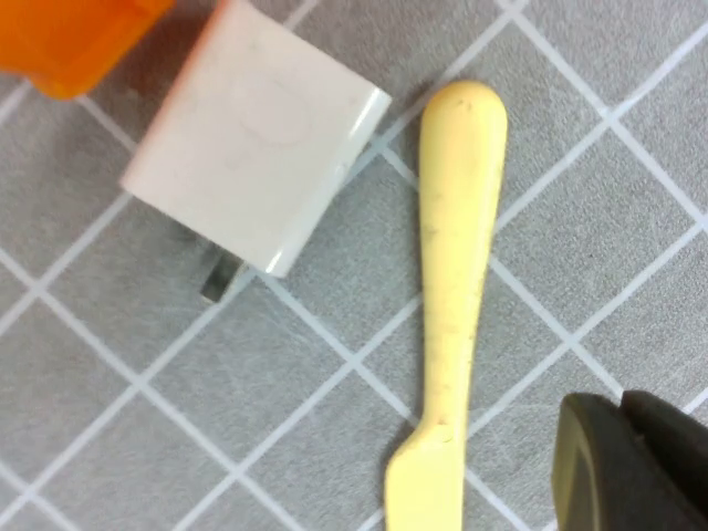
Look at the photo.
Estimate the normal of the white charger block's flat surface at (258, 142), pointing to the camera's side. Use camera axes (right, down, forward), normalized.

[0.02, 0.13, -0.99]

